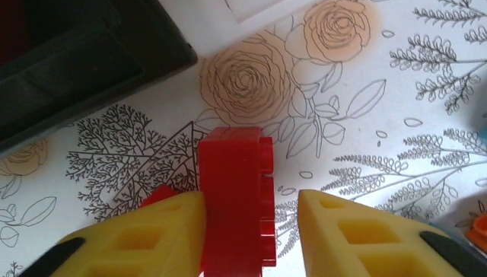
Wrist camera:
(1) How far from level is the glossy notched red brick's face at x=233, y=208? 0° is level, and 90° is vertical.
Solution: 2 deg
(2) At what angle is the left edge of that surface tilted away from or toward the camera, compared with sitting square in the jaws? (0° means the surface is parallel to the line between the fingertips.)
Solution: away by 2 deg
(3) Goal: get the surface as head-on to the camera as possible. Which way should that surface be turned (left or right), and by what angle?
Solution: turn it right by 6 deg
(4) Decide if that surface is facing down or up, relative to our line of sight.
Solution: down
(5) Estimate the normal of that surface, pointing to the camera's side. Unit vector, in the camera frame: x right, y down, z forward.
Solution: [-0.06, 0.18, -0.98]
